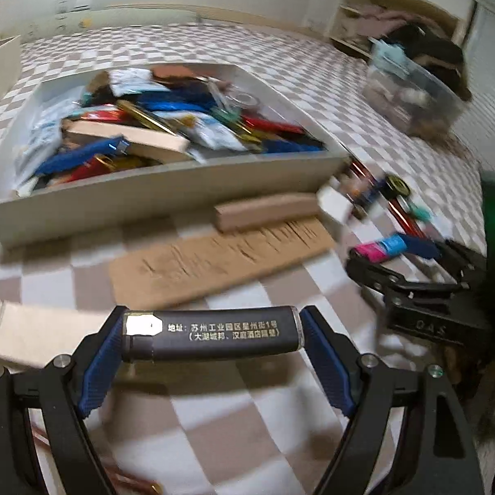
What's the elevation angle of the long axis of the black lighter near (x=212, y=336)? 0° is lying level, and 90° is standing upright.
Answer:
1 deg
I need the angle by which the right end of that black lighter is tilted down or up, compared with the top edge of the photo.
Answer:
up by 3 deg
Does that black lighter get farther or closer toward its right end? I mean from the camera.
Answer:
farther
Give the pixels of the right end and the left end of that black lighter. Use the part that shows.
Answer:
(x=303, y=327) and (x=121, y=336)
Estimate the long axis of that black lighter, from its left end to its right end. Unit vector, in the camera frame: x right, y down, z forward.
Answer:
x=0.96, y=0.00, z=0.29
